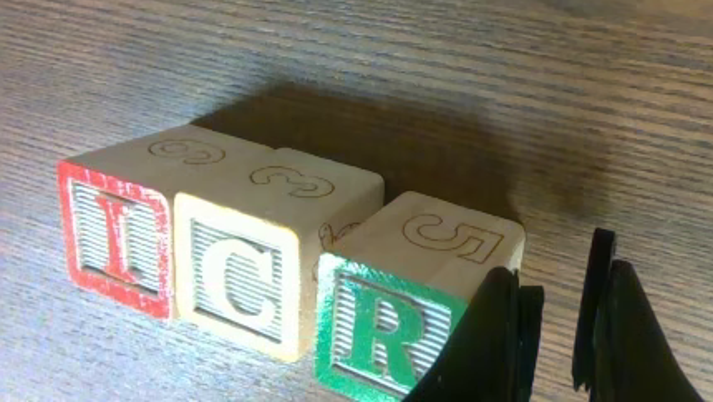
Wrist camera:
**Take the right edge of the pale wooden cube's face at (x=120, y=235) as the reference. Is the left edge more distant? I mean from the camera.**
yes

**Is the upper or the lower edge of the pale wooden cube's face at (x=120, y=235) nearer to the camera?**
the upper edge

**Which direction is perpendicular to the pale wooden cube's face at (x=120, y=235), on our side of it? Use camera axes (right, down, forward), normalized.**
[-0.54, 0.37, -0.76]

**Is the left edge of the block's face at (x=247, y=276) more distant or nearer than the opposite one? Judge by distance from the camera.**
more distant

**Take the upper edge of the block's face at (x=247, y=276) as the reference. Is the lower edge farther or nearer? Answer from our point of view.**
farther

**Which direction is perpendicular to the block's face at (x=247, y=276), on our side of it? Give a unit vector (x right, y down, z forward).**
[-0.54, 0.37, -0.76]

